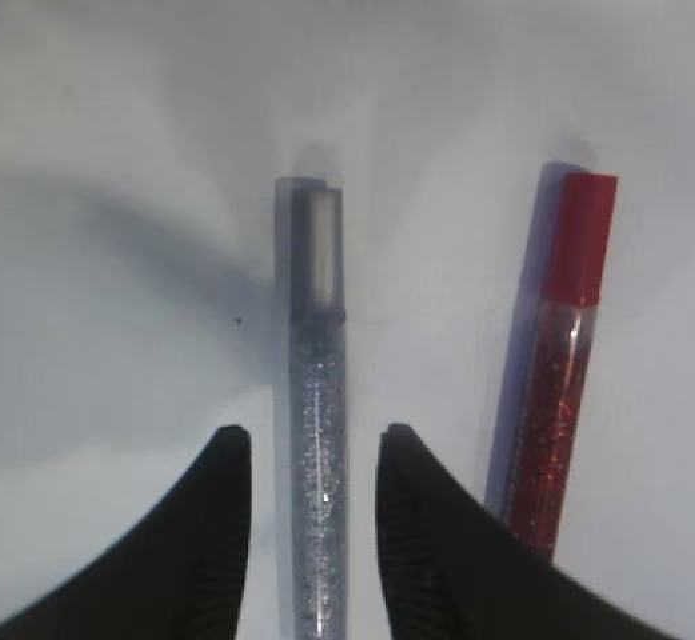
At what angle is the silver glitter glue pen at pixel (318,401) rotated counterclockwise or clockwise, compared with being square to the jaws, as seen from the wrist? Counterclockwise by 2°
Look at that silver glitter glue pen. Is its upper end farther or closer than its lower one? Closer
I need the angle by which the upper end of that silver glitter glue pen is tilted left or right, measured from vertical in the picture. Left by 1°
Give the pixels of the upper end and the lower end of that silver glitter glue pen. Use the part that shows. (315,189) and (322,639)
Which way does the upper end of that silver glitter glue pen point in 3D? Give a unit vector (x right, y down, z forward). (-0.01, -0.99, -0.16)
